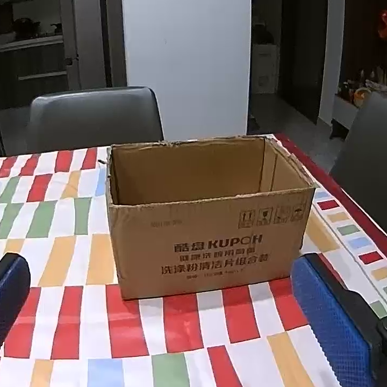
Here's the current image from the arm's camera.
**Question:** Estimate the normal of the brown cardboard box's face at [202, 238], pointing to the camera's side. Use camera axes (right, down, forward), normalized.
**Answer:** x=0.19, y=0.57, z=-0.80

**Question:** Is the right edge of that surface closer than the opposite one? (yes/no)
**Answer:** no

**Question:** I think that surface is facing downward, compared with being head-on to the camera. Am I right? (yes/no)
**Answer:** yes

